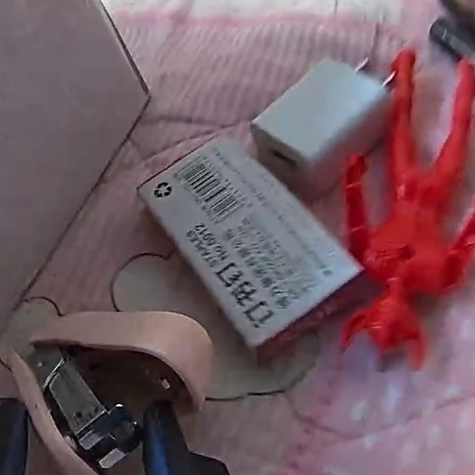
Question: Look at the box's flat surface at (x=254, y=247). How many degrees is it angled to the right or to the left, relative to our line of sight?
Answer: 9 deg to the left

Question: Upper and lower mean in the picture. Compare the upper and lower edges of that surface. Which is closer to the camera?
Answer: the lower edge

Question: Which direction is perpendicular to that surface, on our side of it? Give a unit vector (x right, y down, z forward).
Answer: [-0.16, -0.51, -0.84]

